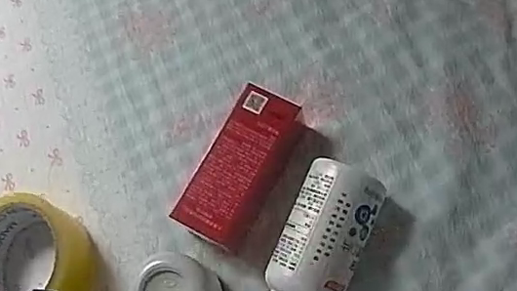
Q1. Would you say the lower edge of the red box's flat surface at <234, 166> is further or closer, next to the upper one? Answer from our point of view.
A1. closer

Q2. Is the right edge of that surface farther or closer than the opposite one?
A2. closer

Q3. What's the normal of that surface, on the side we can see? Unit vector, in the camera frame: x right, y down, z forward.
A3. x=-0.18, y=-0.35, z=-0.92

